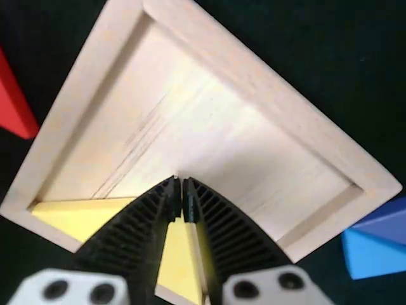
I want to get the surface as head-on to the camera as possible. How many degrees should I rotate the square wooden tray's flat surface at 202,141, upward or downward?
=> turn it 27° upward
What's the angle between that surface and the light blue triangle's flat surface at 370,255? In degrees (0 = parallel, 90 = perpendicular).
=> 5°
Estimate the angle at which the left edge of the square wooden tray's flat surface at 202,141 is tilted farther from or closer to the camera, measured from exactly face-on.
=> 2° farther from the camera
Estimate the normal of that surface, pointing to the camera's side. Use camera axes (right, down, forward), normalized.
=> x=-0.02, y=0.49, z=-0.87
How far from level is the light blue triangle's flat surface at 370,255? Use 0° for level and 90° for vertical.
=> 4°
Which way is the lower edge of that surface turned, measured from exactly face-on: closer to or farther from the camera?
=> farther from the camera
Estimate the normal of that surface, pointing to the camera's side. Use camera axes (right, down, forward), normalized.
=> x=-0.03, y=0.42, z=-0.91
